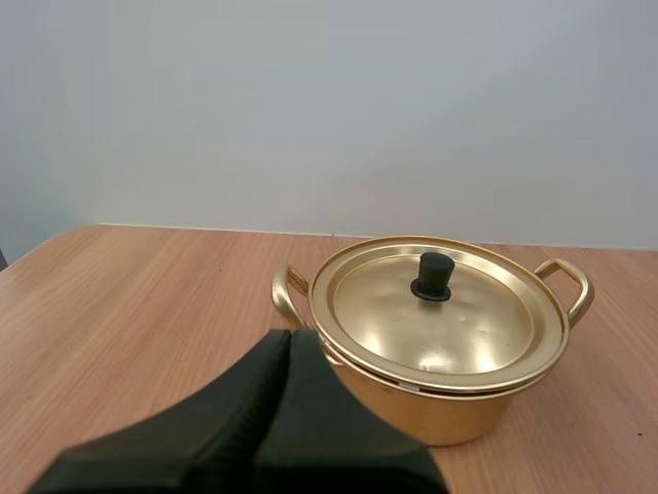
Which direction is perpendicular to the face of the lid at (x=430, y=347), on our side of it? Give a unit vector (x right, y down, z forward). (0.01, -0.87, -0.49)
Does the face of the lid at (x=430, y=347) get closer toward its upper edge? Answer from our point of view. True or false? False.
